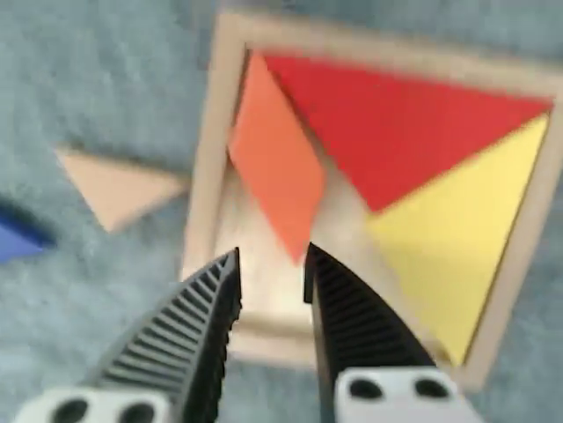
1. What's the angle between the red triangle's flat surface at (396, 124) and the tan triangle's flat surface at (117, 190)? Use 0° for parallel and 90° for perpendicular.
2°
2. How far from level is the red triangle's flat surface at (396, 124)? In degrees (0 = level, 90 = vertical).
2°
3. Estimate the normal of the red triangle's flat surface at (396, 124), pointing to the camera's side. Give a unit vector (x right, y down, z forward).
x=-0.03, y=0.20, z=-0.98
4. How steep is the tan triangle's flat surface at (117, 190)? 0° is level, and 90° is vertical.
0°
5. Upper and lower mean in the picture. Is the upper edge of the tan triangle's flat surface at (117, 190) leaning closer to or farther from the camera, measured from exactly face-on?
Closer
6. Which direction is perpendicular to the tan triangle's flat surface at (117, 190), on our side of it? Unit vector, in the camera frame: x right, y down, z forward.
x=0.00, y=0.21, z=-0.98
